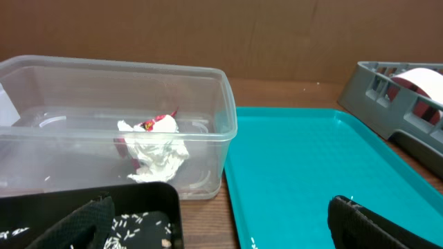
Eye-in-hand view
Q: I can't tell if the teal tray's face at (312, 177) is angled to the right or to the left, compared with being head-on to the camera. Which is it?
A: right
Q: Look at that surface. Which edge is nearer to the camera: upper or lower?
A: lower
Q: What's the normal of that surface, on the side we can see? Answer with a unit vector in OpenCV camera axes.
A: x=0.10, y=-0.82, z=-0.57
